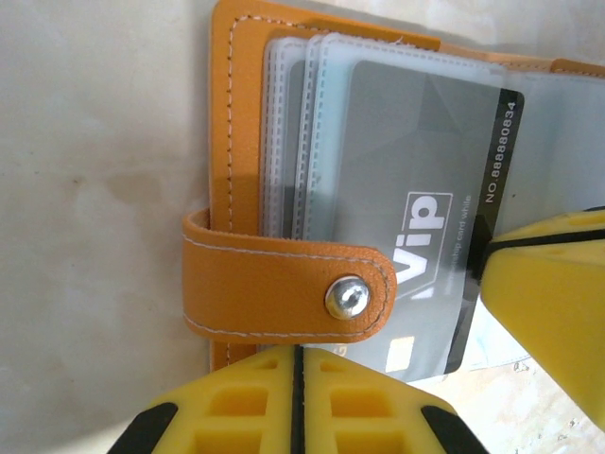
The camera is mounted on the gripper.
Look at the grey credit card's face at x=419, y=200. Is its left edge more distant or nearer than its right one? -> Nearer.
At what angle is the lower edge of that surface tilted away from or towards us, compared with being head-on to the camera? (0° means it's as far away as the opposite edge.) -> 15° away.
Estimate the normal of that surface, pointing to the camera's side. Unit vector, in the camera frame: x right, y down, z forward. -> (0.40, 0.25, -0.88)
